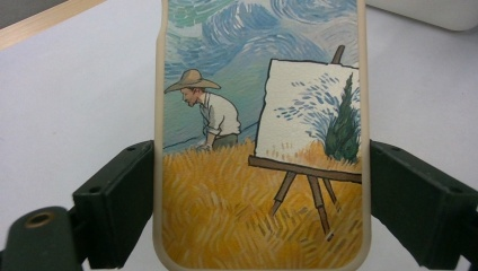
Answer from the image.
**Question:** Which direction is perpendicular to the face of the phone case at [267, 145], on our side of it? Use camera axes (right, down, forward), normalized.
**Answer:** x=-0.01, y=-0.07, z=-1.00

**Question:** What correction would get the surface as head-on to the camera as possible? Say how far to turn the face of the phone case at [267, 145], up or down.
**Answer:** turn it down by 2 deg

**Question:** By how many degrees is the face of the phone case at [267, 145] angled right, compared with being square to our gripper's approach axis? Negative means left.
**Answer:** -1

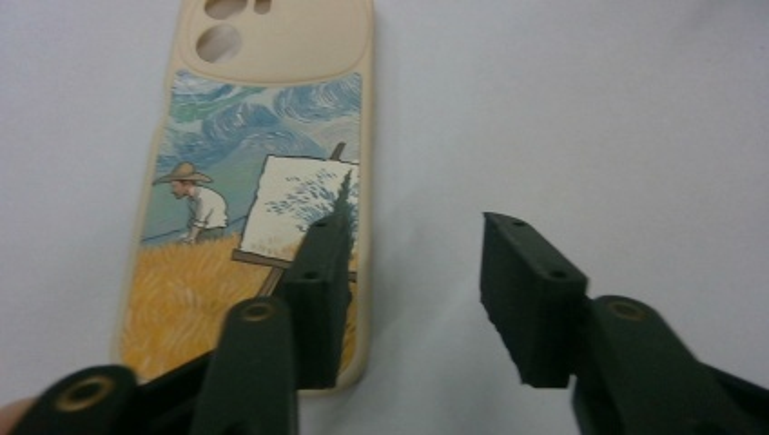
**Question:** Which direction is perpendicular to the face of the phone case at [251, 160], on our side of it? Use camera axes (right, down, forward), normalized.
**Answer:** x=0.03, y=-0.36, z=-0.93

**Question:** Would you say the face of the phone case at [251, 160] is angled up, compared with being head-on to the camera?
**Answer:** yes

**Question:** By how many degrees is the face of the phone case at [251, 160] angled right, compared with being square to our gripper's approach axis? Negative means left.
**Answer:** 2

